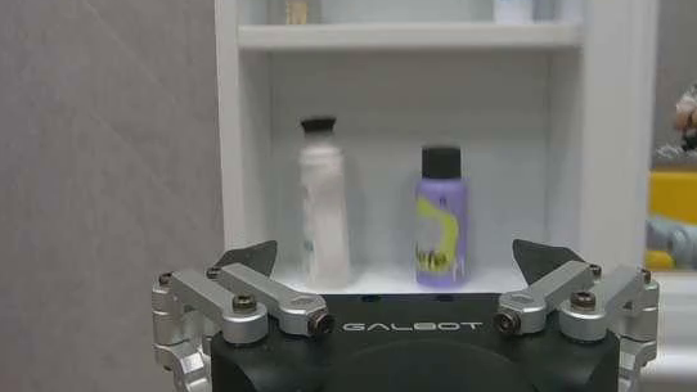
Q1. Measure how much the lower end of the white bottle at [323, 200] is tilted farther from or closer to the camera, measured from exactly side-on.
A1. Farther by 12 degrees.

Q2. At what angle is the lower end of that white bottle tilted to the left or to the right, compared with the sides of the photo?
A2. Right by 3 degrees.

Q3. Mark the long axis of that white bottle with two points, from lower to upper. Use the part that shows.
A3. [328, 287] and [318, 117]

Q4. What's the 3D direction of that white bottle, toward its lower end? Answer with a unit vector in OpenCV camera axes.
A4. (0.05, 0.98, 0.19)

